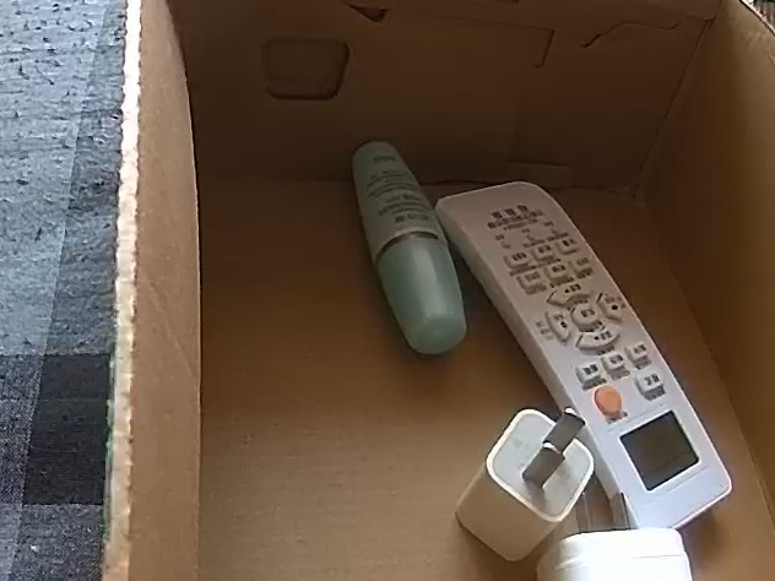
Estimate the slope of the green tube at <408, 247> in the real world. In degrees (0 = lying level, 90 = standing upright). 1°.
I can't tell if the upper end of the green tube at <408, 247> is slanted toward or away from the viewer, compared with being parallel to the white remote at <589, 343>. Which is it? Away from the viewer.
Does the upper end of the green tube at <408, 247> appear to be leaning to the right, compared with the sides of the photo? No.
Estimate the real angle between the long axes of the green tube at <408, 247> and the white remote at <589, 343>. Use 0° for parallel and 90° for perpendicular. 19°.
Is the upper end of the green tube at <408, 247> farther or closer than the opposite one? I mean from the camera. Farther.
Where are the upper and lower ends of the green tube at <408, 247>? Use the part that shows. <371, 141> and <441, 353>
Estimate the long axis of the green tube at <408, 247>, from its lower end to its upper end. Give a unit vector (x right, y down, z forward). [-0.22, -0.79, 0.58]
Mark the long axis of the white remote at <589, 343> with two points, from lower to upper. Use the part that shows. <693, 519> and <467, 177>
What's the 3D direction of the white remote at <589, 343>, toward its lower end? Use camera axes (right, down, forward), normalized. [0.50, 0.76, -0.41]
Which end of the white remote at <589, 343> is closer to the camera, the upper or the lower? The lower end.
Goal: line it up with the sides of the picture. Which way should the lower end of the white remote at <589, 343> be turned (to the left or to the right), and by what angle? Turn it to the left by 34°.
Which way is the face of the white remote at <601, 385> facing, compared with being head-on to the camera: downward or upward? Upward.
